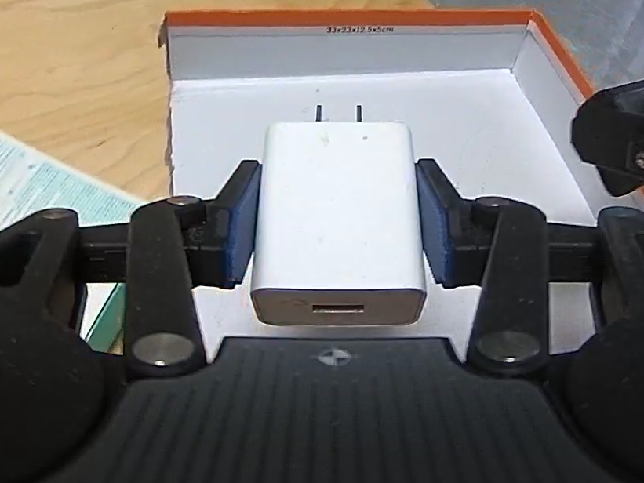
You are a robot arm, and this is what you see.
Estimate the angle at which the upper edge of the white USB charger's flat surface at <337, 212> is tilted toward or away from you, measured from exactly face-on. 27 degrees away
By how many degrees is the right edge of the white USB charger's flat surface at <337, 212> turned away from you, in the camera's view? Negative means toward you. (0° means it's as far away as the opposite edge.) -1
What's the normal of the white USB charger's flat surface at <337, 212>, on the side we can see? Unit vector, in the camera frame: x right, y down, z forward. x=-0.03, y=-0.41, z=-0.91
